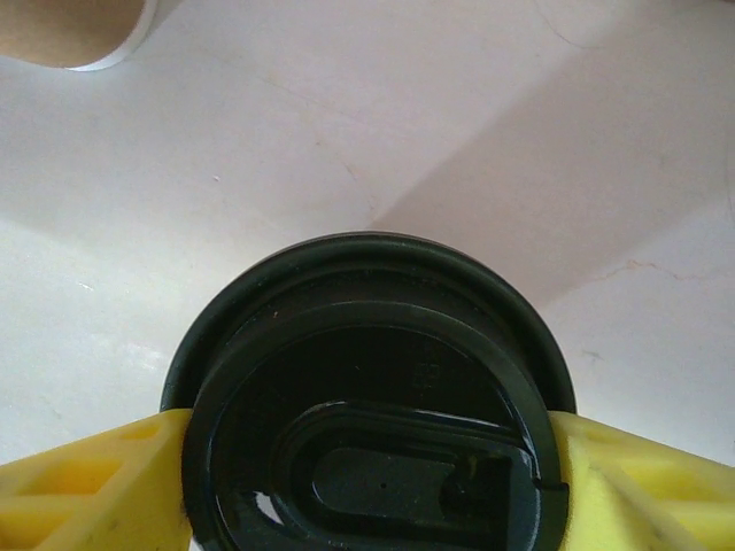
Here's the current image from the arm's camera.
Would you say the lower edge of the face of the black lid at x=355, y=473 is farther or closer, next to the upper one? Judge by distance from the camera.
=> farther
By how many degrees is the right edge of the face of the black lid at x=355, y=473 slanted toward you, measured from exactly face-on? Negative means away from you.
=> 3
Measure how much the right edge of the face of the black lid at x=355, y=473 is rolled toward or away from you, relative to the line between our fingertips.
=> toward by 1 deg
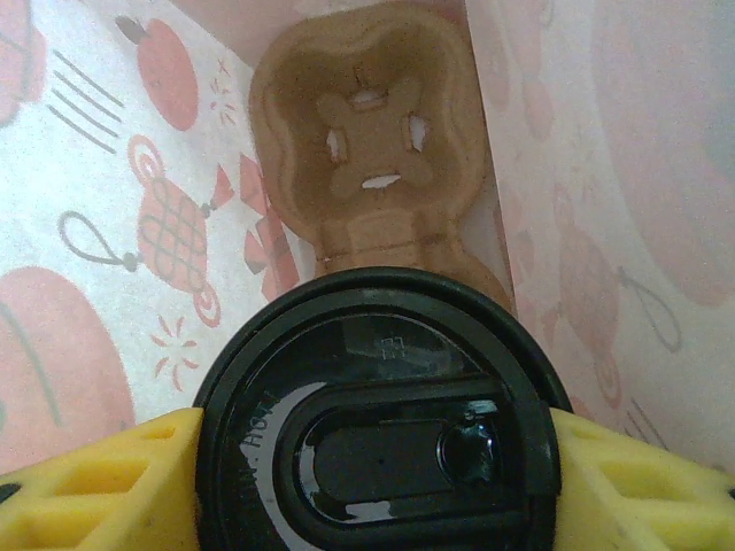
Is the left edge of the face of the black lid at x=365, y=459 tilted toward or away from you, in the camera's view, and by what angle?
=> away by 7 deg
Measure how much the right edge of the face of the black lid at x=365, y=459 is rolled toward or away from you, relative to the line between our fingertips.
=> toward by 7 deg
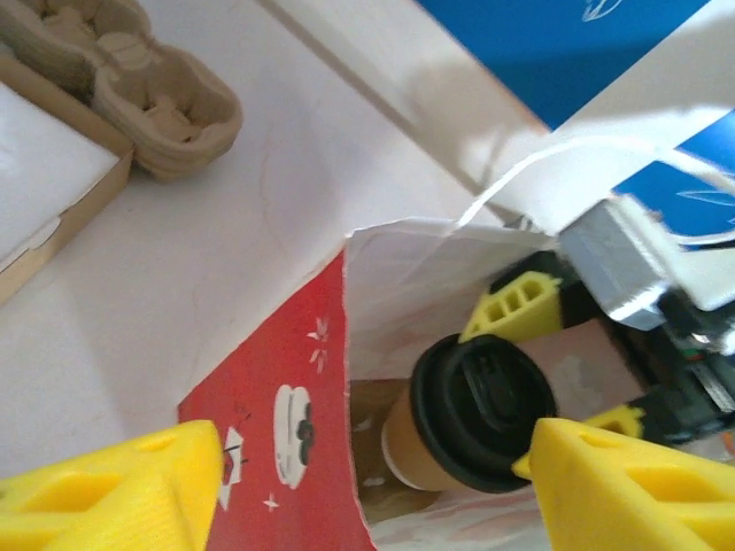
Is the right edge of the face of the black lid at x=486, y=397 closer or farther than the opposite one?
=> farther
